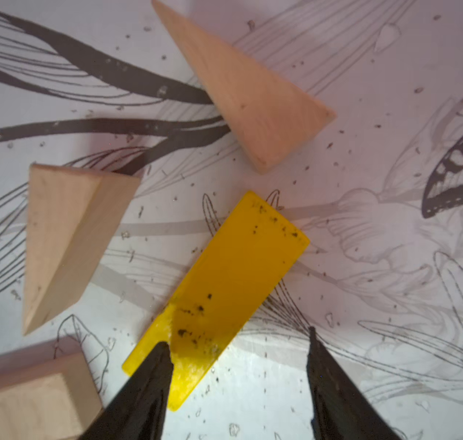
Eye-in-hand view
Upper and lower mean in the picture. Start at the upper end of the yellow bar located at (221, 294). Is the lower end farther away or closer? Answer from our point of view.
Farther away
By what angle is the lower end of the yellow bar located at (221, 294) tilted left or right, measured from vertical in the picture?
Left by 34°
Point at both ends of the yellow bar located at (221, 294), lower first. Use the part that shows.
(152, 397) and (277, 211)
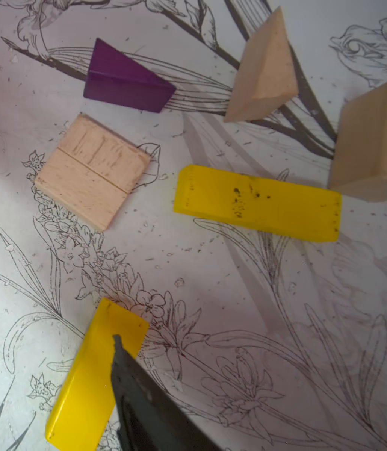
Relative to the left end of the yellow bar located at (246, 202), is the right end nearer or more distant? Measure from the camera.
More distant
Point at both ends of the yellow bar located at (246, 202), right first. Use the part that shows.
(344, 224) and (175, 185)
